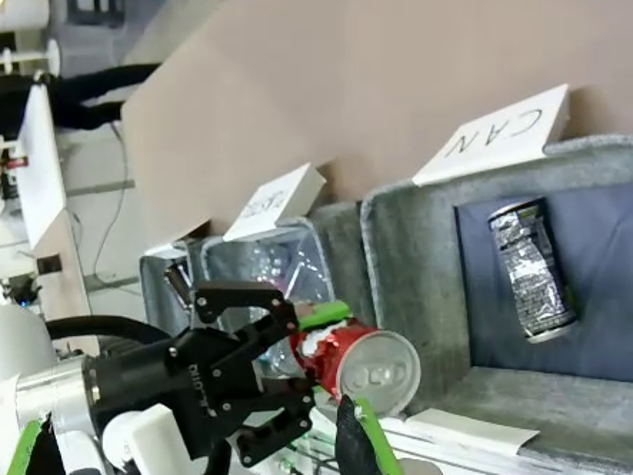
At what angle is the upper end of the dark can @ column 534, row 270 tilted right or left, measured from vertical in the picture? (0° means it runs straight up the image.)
Left by 18°
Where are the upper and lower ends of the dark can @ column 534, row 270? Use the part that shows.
column 511, row 204 and column 553, row 338
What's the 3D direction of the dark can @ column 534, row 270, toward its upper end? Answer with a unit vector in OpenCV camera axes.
x=-0.32, y=-0.93, z=0.19
